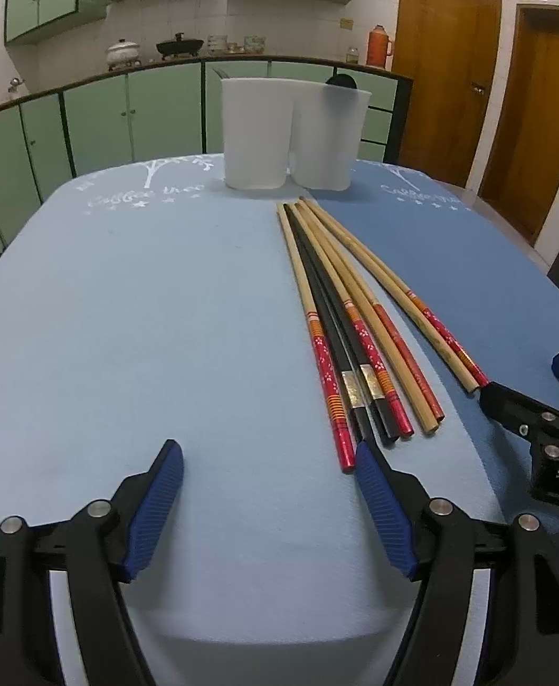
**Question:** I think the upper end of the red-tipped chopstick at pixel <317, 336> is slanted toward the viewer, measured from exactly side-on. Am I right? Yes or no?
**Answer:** no

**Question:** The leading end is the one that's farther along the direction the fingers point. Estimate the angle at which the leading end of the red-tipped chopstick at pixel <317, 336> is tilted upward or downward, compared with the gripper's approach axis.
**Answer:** upward by 35 degrees

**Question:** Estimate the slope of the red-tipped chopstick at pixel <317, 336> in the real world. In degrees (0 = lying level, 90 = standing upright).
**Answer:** 0 degrees

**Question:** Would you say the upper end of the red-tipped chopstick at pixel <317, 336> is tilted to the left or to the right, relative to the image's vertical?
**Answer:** to the left

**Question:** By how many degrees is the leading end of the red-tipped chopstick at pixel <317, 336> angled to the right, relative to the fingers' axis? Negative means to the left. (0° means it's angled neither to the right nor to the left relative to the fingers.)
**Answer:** -6

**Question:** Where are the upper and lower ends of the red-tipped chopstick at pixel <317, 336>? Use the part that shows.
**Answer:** <278, 203> and <349, 471>

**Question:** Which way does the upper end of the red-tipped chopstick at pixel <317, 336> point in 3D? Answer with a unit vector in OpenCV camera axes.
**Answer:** [-0.12, -0.74, 0.67]

